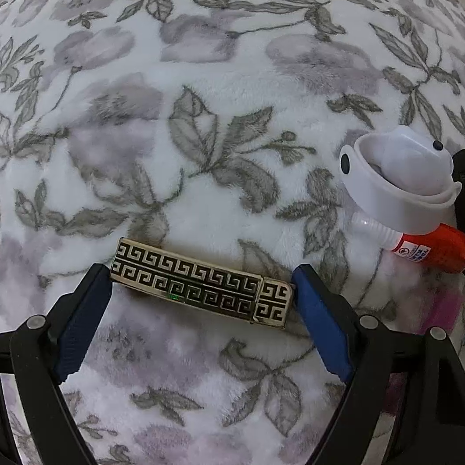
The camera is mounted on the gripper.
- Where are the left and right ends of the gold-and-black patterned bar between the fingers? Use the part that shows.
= x=113, y=256 and x=291, y=308
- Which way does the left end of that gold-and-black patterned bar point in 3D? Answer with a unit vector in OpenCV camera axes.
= [-0.96, -0.26, -0.01]
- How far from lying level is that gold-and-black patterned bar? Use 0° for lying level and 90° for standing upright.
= 1 deg
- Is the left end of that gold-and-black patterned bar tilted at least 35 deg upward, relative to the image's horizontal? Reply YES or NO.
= NO
